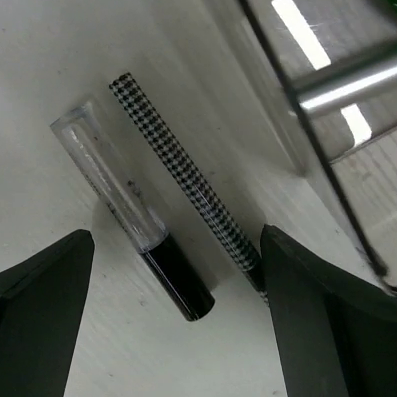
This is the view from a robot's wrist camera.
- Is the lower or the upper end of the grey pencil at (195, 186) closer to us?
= upper
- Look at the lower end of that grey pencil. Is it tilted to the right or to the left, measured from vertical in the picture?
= right
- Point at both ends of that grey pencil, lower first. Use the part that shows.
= (274, 294) and (117, 78)
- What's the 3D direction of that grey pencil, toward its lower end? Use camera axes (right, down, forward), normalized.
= (0.57, 0.78, 0.24)
